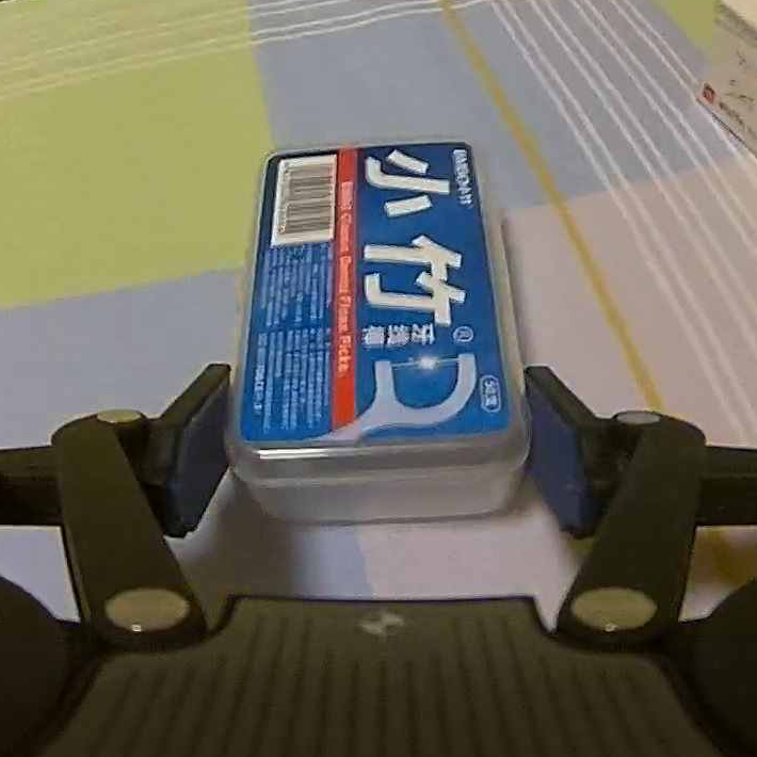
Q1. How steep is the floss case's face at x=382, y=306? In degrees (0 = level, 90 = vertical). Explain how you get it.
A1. Normal (right, down, forward): x=-0.04, y=-0.50, z=-0.86
Up: x=-0.07, y=-0.48, z=-0.88
Result: 2°

